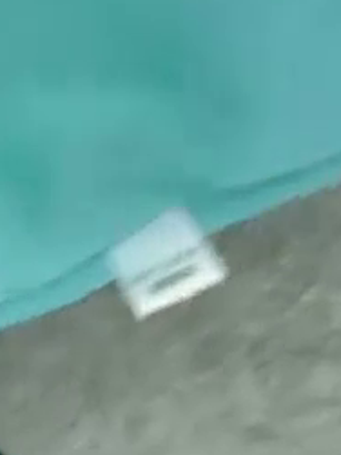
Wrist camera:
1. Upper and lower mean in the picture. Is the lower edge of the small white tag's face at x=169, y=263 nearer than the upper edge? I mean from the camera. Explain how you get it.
Normal (right, down, forward): x=0.24, y=0.54, z=-0.81
Result: Nope
